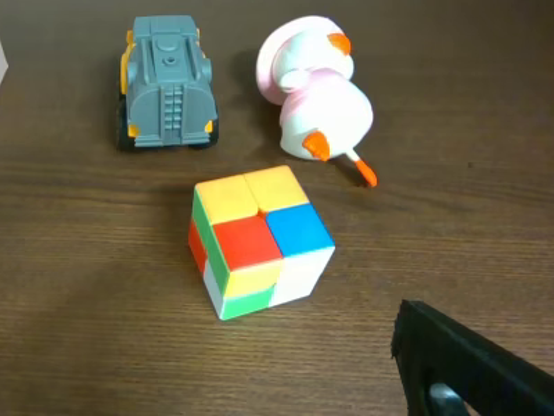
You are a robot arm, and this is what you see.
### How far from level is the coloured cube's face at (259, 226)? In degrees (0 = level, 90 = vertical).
2°

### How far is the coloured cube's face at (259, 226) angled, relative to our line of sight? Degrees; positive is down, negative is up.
-33

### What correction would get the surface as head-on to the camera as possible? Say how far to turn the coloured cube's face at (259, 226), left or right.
turn it 11° left

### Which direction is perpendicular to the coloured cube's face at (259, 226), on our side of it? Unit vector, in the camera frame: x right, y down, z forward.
(0.19, -0.57, -0.80)

